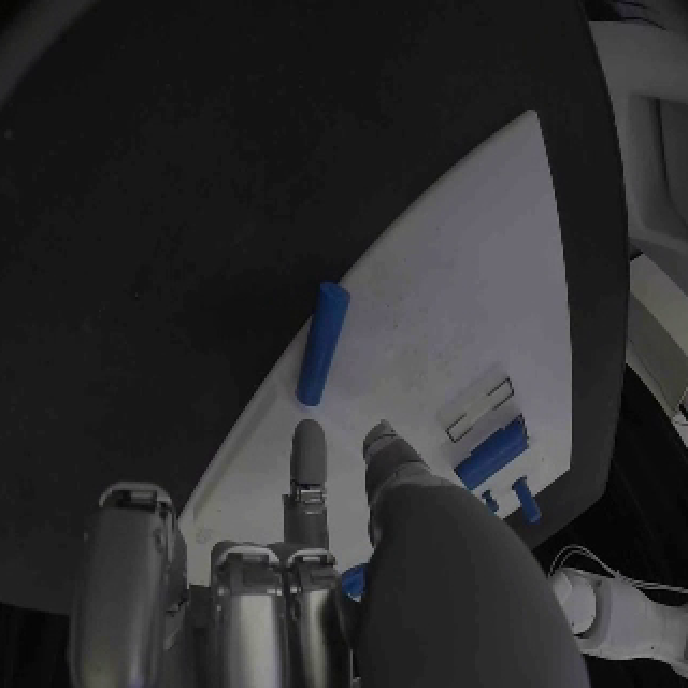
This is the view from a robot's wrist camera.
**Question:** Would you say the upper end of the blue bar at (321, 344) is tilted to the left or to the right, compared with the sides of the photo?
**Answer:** to the right

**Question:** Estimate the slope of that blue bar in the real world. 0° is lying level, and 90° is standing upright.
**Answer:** 2°

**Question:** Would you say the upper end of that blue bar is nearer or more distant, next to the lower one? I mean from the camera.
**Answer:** nearer

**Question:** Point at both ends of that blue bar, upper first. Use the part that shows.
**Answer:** (338, 283) and (305, 405)

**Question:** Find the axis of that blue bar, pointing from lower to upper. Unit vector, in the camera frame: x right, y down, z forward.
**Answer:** [0.33, -0.84, -0.43]

